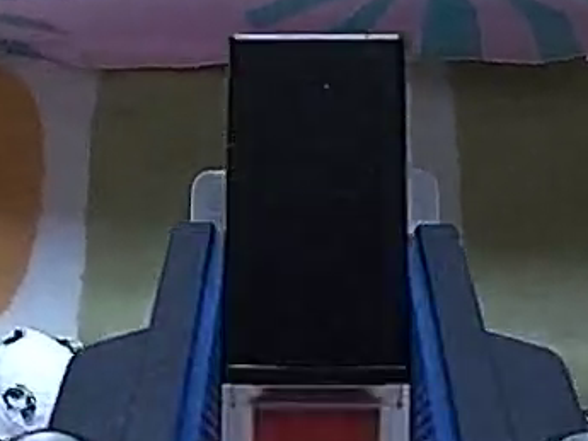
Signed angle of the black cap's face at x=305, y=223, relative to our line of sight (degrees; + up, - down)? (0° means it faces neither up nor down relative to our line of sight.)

6

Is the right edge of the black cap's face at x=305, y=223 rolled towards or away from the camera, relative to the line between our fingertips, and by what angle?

2 deg towards

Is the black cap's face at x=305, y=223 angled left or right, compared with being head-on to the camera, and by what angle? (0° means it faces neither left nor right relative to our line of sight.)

2 deg left

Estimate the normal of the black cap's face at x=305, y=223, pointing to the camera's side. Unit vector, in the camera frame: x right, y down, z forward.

[-0.04, -0.10, -0.99]

